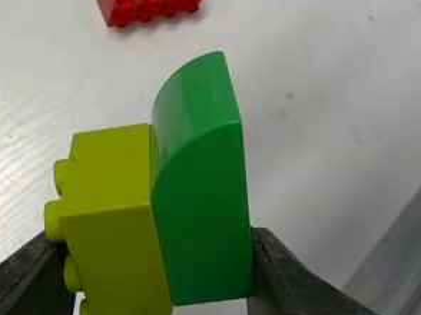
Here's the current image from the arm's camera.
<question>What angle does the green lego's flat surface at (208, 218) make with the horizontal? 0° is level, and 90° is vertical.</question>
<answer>53°</answer>
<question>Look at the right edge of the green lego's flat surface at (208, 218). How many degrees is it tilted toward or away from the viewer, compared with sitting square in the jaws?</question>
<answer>away from the viewer by 3°</answer>
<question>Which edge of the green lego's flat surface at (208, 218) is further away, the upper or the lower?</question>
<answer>the lower edge</answer>
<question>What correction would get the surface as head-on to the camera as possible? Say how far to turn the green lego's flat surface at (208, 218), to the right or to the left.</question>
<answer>turn it to the left by 6°</answer>
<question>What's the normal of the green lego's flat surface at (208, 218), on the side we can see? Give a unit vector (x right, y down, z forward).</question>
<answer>[0.09, 0.55, -0.83]</answer>
